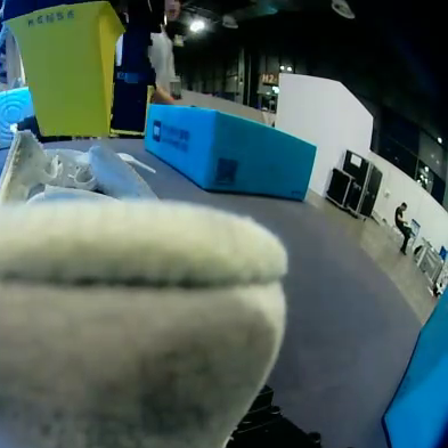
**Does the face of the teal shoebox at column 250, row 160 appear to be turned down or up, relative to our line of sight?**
Down.

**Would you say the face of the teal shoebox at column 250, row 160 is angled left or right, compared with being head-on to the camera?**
Right.

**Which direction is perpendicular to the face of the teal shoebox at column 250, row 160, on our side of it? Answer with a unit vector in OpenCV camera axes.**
x=0.52, y=0.48, z=-0.71

